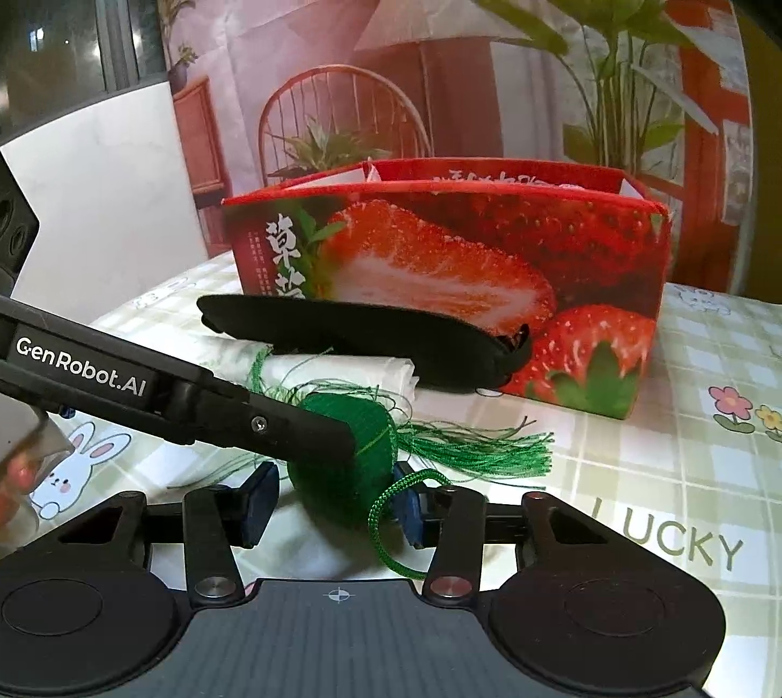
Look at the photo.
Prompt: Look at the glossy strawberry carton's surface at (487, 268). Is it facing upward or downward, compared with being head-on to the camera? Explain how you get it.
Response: Normal (right, down, forward): [-0.46, 0.48, -0.75]
Result: down

